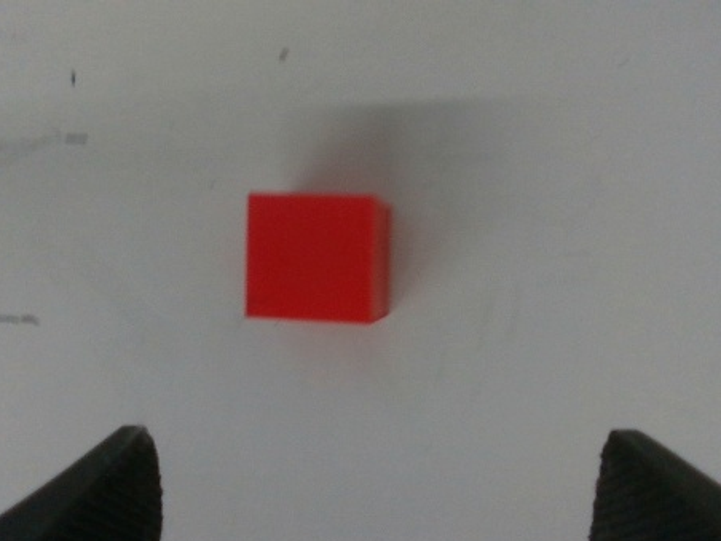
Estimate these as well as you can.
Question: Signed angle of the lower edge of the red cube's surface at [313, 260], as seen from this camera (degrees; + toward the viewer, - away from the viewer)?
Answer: -1

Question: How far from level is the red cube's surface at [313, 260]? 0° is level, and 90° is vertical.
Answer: 2°

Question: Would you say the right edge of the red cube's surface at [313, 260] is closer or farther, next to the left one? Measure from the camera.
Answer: Closer

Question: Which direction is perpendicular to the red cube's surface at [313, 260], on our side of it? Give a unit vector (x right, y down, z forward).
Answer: x=-0.14, y=0.04, z=-0.99

